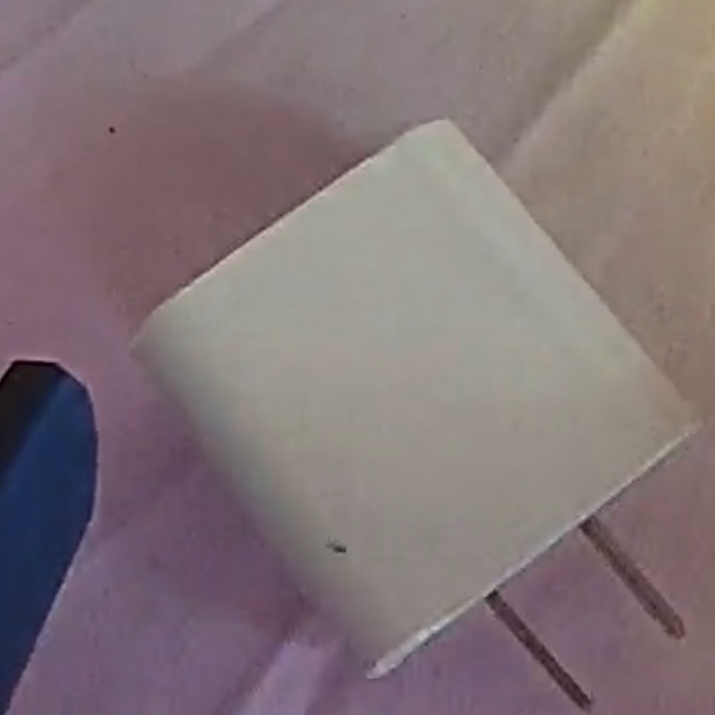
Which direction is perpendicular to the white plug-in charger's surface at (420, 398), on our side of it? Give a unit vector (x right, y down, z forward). (-0.06, -0.21, -0.98)
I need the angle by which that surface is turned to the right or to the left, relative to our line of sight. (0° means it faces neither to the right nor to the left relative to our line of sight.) Left by 1°
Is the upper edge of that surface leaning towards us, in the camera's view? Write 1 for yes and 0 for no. 0
